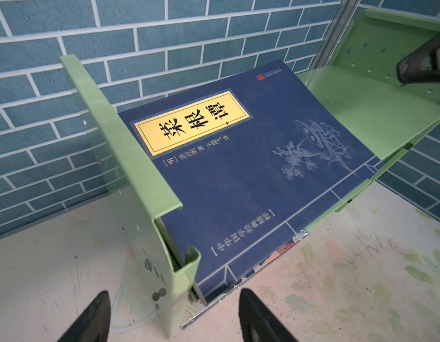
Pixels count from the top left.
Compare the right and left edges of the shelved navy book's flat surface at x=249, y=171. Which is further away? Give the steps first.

Normal (right, down, forward): x=0.33, y=-0.52, z=-0.79
Result: The right edge.

